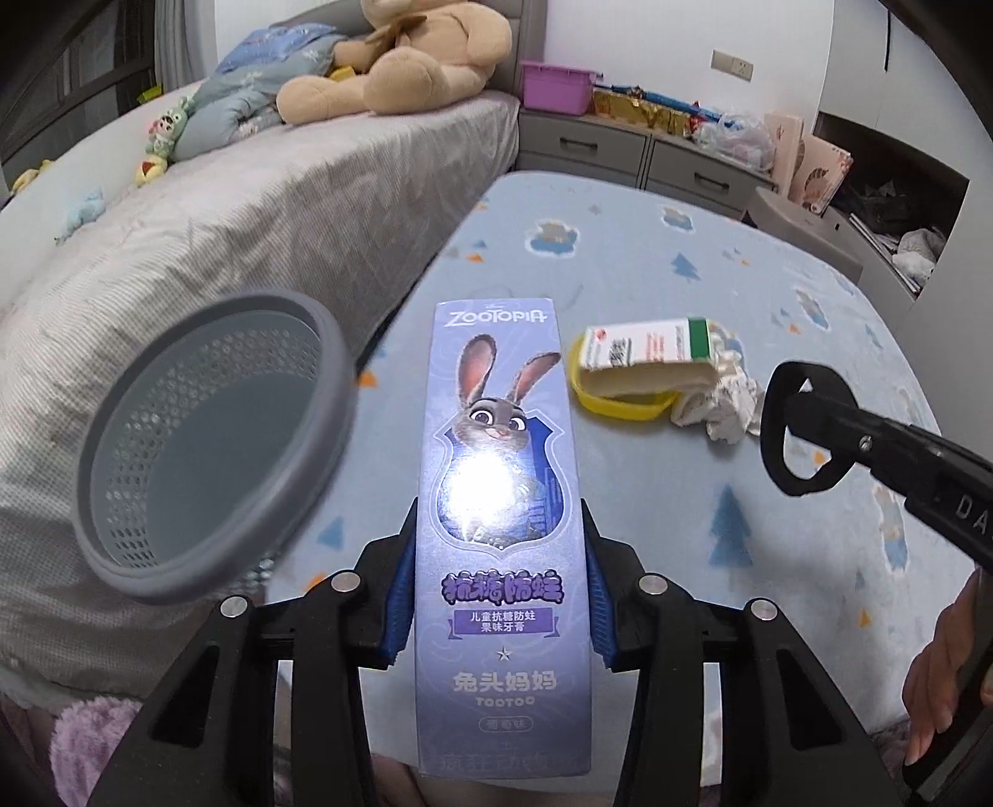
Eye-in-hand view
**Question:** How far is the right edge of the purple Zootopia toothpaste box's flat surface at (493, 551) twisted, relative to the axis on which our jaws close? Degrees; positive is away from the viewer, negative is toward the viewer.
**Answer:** -1

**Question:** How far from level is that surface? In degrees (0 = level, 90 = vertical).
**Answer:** 7°

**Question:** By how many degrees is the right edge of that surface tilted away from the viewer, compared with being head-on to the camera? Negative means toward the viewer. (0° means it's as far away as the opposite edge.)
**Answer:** -1

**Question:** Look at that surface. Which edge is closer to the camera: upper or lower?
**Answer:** Lower

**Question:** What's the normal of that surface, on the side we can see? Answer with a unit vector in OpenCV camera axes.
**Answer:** [-0.02, -0.52, -0.85]

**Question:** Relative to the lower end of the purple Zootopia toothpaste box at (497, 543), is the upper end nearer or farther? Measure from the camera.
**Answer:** Farther

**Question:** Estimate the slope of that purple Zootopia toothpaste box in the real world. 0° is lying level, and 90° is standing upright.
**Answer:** 7°

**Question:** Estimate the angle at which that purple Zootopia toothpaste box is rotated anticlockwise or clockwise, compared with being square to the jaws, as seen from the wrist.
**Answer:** 2° anticlockwise

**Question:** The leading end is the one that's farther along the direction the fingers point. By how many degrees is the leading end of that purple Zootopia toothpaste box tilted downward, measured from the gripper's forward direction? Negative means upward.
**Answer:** -46

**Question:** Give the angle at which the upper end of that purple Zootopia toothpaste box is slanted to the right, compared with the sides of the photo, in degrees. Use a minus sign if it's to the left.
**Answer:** -2

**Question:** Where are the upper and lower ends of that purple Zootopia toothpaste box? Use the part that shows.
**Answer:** (492, 299) and (504, 780)

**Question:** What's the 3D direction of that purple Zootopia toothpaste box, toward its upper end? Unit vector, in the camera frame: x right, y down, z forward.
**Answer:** [-0.02, -0.85, 0.52]

